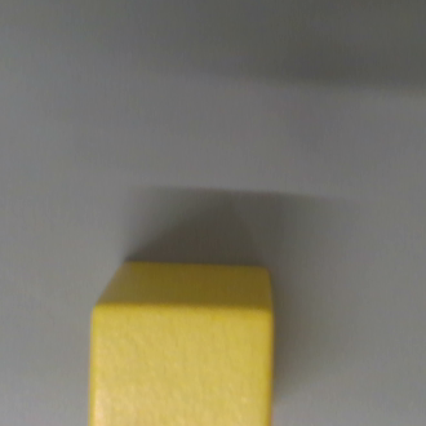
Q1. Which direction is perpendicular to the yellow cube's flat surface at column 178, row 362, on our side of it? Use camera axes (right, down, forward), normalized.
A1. x=-0.02, y=0.16, z=-0.99

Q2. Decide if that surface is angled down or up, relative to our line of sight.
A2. Down.

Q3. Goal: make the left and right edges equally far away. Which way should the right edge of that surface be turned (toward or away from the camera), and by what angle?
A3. Turn it away from the camera by 4°.

